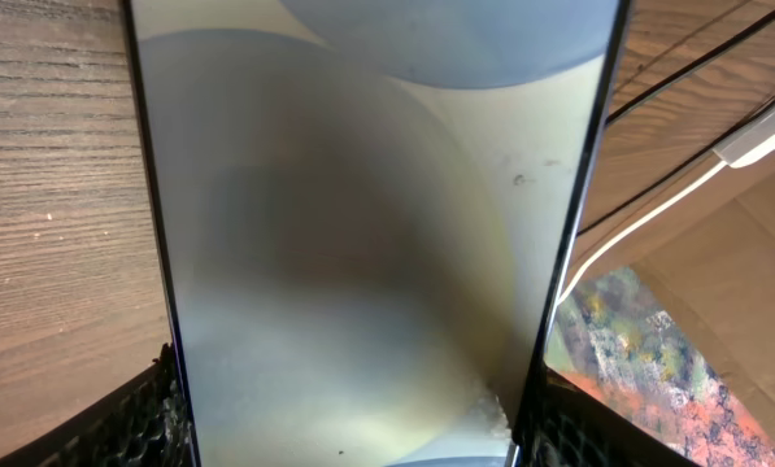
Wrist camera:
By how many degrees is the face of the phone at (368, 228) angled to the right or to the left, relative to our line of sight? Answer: right by 4 degrees
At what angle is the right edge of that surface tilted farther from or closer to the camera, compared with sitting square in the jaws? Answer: farther by 2 degrees
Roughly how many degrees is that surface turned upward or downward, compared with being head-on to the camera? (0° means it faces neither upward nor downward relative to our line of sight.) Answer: down by 22 degrees
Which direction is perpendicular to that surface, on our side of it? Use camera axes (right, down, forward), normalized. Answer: [0.10, 0.38, -0.92]
